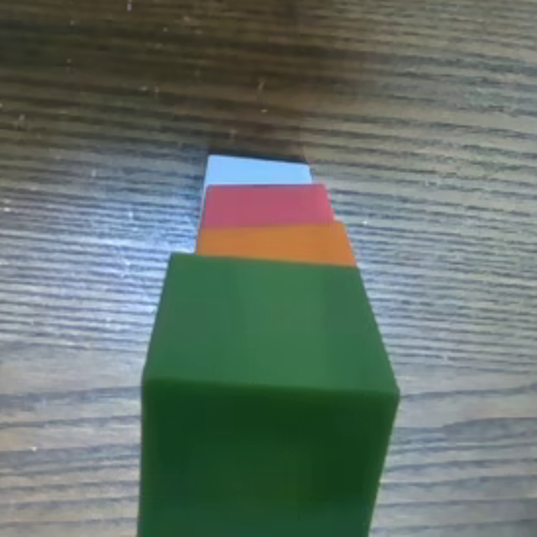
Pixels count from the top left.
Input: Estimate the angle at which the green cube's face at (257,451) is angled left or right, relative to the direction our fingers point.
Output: 5 degrees right.
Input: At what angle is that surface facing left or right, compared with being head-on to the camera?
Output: 0 degrees.
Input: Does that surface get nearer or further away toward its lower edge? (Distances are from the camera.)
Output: Further away.
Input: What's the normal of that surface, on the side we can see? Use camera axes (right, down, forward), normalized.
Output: (0.01, 0.44, -0.90)
